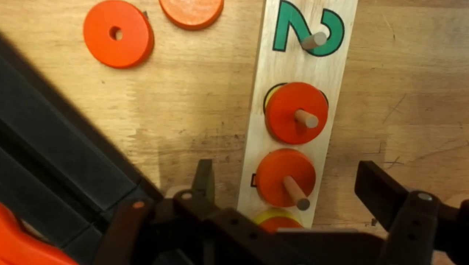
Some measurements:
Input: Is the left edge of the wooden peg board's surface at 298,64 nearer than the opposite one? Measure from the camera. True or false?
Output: True
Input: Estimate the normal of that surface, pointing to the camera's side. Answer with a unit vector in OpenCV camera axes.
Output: x=0.10, y=0.21, z=-0.97
